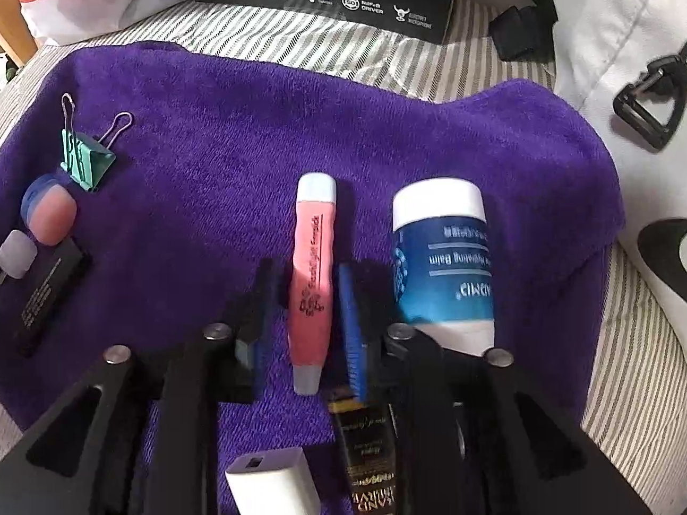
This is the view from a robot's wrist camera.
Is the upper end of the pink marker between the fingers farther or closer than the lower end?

Farther

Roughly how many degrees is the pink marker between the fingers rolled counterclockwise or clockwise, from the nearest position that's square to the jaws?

5 degrees CW

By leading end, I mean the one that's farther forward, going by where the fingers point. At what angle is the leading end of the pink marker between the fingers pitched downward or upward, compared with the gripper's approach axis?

49 degrees up

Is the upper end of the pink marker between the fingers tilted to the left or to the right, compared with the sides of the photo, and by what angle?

3 degrees right

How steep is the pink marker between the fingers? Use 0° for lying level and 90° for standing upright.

2 degrees

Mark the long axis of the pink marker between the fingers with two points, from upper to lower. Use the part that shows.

318,173 and 305,395

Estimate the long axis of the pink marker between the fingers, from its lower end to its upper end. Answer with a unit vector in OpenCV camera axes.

x=0.03, y=-0.97, z=0.24

